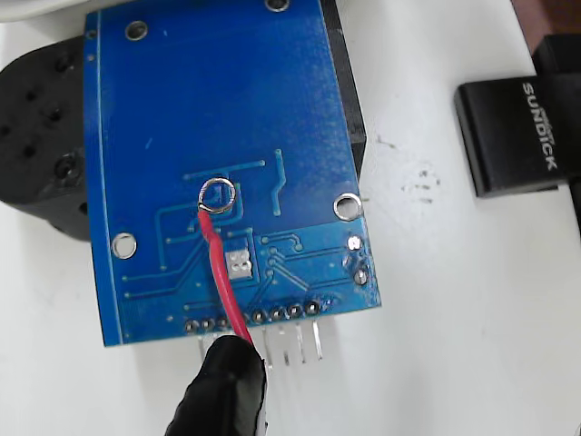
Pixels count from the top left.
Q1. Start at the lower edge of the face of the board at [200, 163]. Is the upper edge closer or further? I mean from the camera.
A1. Further

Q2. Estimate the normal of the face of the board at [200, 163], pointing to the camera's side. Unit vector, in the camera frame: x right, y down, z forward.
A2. [-0.05, -0.26, -0.96]

